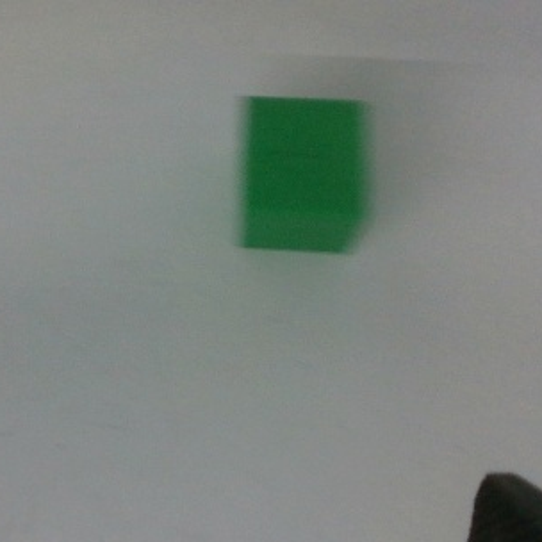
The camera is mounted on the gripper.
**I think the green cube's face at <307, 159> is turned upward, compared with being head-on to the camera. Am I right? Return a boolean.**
true

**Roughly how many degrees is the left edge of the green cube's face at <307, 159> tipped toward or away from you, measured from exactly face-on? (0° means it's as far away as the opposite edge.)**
toward by 8 degrees

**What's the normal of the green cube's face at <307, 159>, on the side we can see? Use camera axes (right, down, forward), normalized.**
[0.09, -0.23, -0.97]

